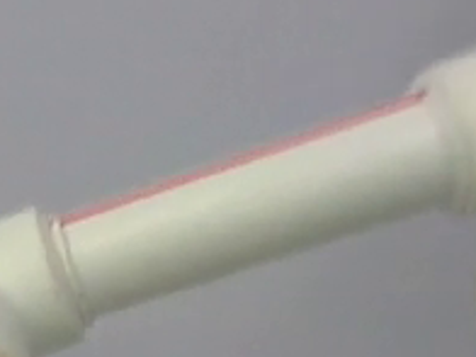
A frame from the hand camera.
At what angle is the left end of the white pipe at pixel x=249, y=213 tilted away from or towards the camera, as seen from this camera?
Towards by 7 degrees
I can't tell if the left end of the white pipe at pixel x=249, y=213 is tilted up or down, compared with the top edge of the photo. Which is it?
Down
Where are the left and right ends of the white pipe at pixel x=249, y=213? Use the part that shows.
x=73, y=274 and x=447, y=145
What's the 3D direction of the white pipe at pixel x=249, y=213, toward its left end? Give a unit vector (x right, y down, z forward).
[-0.95, 0.30, -0.11]
